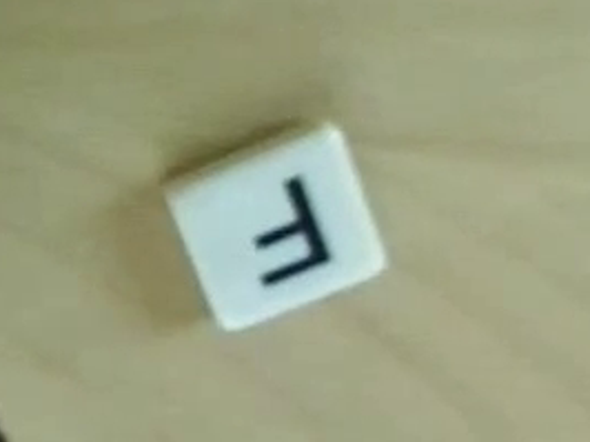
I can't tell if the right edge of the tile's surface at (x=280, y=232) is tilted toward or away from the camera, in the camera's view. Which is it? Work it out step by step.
Normal (right, down, forward): (0.25, 0.35, -0.90)
Result: Away from the camera
